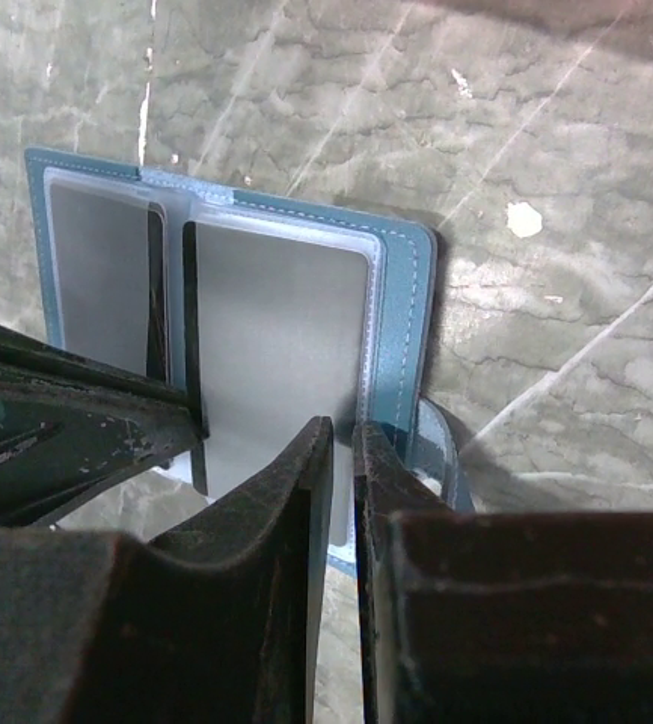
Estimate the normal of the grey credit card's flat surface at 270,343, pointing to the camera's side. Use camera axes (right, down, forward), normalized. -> (-0.56, 0.29, -0.77)
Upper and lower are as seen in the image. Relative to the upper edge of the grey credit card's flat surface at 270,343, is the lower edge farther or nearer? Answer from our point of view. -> farther
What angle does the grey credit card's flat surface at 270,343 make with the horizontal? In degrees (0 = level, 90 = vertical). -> 3°
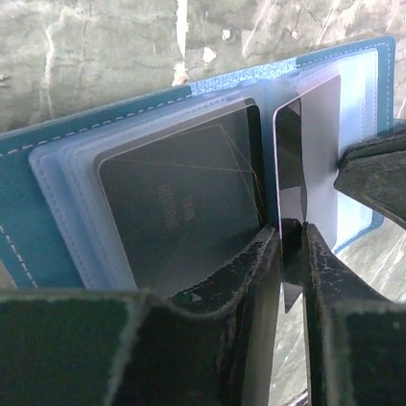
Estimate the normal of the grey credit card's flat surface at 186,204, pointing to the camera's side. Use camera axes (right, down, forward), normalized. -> (0.56, 0.34, -0.75)
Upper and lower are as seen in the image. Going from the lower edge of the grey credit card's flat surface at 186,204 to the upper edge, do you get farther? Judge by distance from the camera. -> no
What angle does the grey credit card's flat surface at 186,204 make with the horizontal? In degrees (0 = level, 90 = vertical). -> 4°
